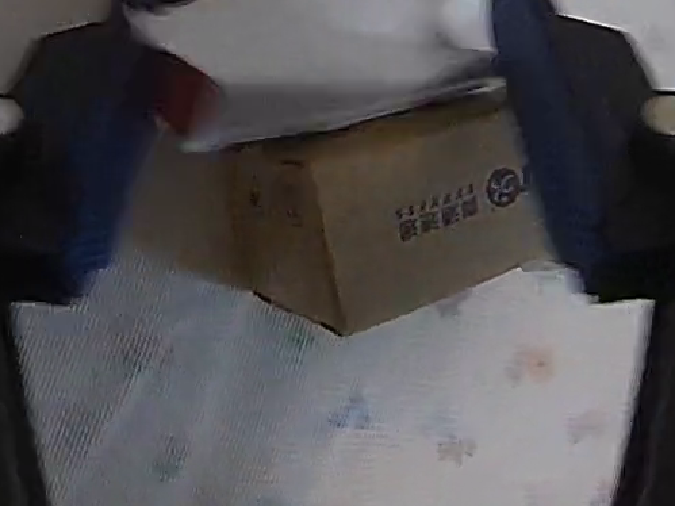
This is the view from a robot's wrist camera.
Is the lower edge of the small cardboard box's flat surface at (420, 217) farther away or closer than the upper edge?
Farther away.

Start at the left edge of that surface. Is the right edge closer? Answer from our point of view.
No.

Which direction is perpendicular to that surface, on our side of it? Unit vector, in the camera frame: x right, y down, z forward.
[0.42, 0.19, -0.89]

